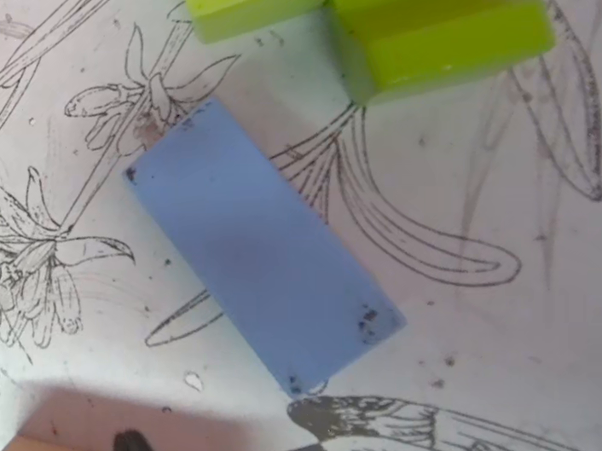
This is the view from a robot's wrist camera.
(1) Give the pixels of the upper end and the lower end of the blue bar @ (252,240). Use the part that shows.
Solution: (168,131) and (352,369)
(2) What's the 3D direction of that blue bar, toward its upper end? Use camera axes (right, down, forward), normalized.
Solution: (-0.60, -0.79, -0.10)
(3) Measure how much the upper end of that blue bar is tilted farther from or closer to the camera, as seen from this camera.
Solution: closer by 5 degrees
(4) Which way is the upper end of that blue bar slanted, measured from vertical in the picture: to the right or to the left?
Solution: left
